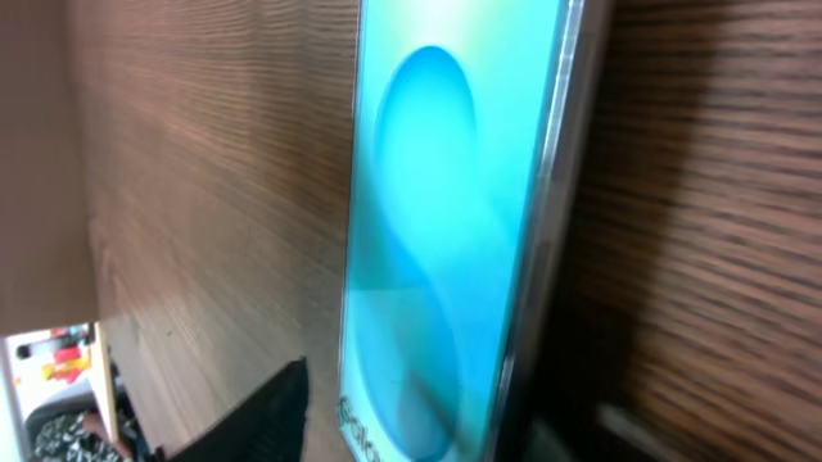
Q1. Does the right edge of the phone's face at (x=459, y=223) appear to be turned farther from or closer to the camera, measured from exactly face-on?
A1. closer to the camera

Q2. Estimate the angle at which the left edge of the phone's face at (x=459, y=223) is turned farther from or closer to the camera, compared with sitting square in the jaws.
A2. 50° farther from the camera

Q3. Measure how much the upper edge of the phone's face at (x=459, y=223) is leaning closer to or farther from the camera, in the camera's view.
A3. 5° closer to the camera

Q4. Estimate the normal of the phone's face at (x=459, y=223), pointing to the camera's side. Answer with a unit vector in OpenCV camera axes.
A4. [-0.77, 0.08, -0.64]

